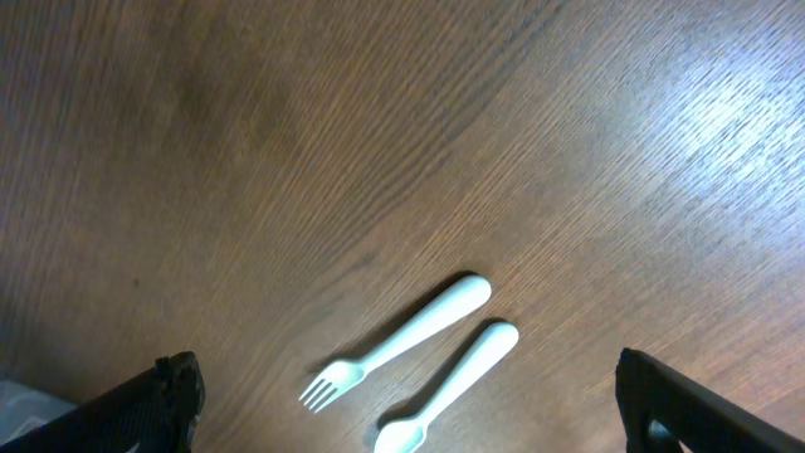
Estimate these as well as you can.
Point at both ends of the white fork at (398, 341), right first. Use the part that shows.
(488, 282) and (302, 403)
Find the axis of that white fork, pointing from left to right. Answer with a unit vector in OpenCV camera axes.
(0.73, -0.58, -0.37)
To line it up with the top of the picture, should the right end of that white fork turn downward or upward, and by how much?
Turn it down by 33°
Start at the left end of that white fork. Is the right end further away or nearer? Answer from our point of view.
Nearer
